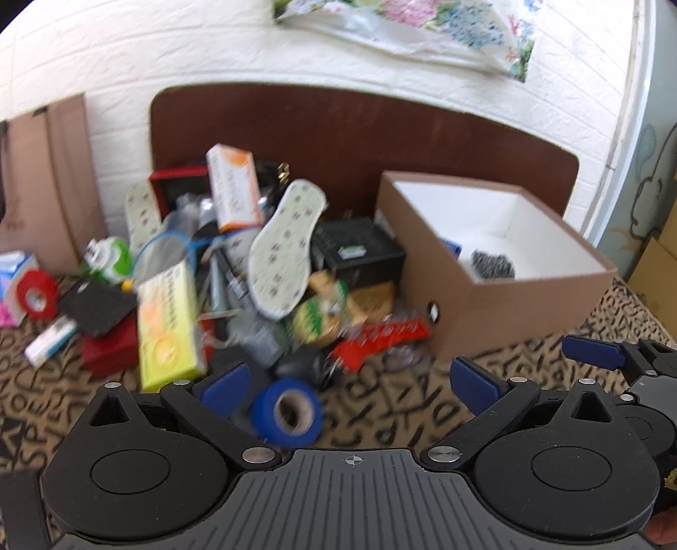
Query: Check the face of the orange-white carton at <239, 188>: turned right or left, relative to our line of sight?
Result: Right.
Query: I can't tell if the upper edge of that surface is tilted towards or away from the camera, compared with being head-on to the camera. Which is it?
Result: Away.
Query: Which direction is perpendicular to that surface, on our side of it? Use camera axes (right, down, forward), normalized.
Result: x=0.85, y=-0.24, z=-0.48
